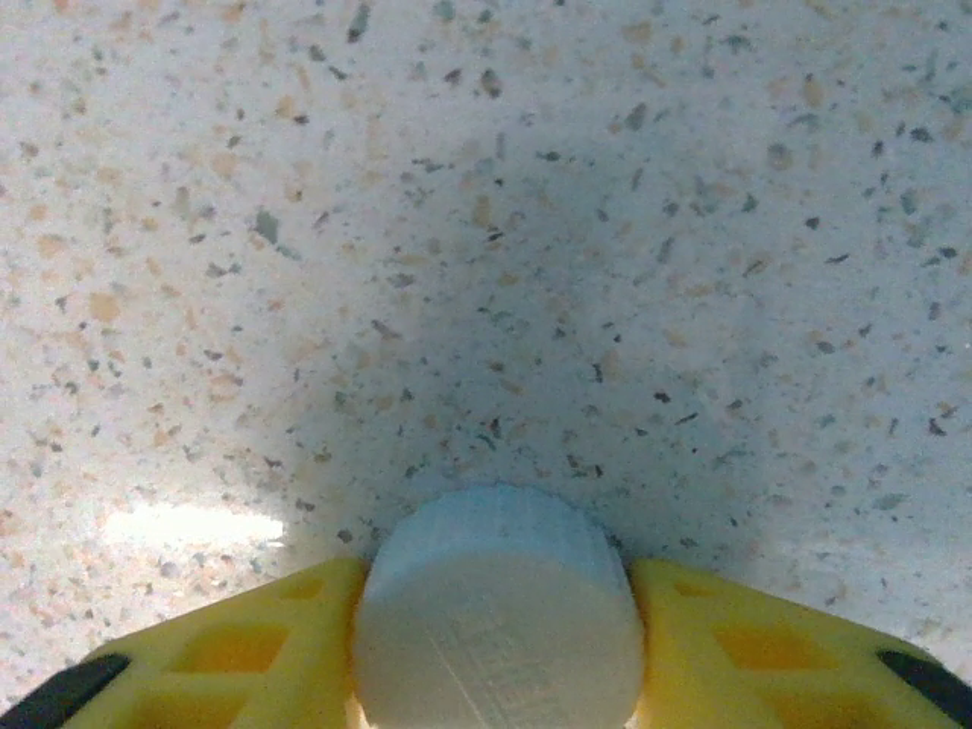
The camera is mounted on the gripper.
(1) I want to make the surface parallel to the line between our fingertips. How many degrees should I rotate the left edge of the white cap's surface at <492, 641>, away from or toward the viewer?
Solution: turn it 1 degree toward the viewer
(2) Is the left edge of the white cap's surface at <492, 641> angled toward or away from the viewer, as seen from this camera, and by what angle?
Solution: 2 degrees away from the viewer
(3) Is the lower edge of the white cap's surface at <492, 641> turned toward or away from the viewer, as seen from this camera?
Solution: away from the viewer
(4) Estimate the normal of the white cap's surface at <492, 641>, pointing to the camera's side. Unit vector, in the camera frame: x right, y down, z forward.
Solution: x=-0.03, y=0.21, z=-0.98
